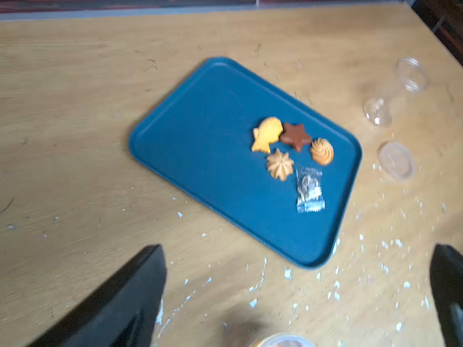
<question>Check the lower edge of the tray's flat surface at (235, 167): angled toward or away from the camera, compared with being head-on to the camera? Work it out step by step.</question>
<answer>Normal (right, down, forward): x=0.12, y=-0.40, z=-0.91
Result: toward</answer>
